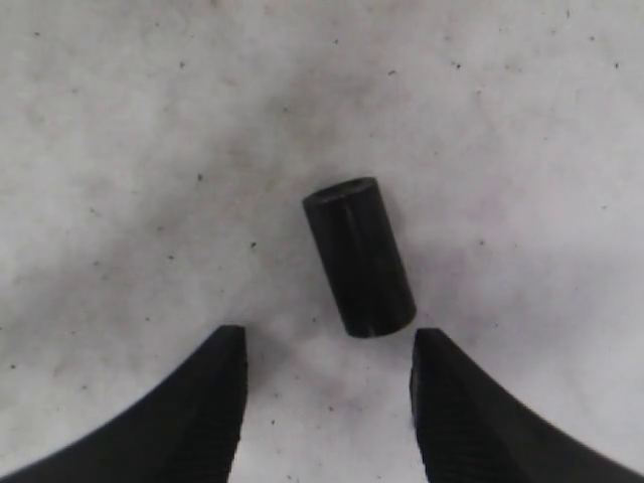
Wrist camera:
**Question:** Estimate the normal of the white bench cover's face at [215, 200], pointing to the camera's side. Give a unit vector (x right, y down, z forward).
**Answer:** [0.15, 0.20, -0.97]

